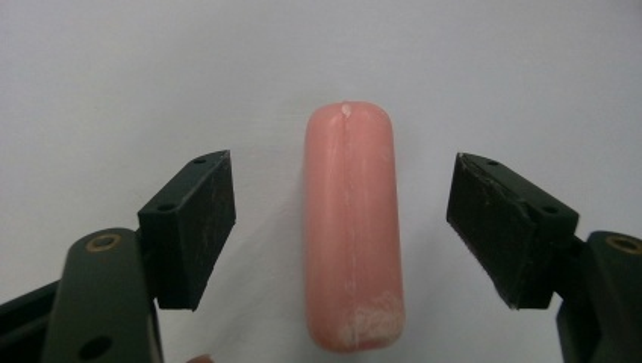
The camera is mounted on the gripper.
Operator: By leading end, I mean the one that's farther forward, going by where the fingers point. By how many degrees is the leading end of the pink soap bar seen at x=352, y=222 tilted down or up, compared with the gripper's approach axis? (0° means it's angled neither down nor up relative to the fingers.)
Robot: up by 58 degrees
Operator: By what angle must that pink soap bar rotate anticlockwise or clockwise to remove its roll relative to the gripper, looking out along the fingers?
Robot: 0 degrees
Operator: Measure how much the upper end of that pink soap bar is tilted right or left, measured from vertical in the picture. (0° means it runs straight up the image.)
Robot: left by 1 degree
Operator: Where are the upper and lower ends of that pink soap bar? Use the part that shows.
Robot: x=349, y=102 and x=354, y=352
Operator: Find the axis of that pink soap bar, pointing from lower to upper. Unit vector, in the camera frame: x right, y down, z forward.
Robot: x=0.00, y=-0.97, z=0.24
